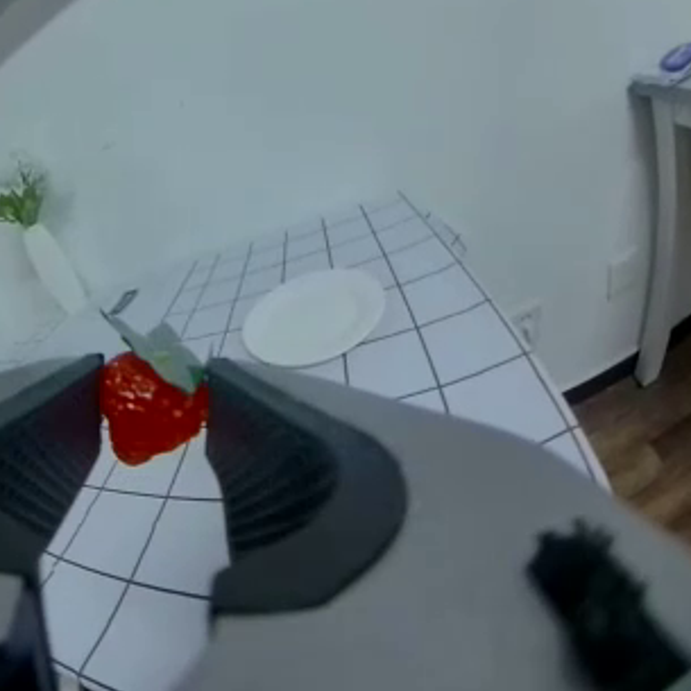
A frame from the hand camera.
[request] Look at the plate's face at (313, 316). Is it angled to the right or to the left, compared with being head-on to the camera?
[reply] Left.
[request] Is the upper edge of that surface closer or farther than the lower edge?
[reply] Farther.
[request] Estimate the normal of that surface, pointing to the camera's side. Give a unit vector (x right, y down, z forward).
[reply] x=-0.22, y=-0.68, z=-0.70
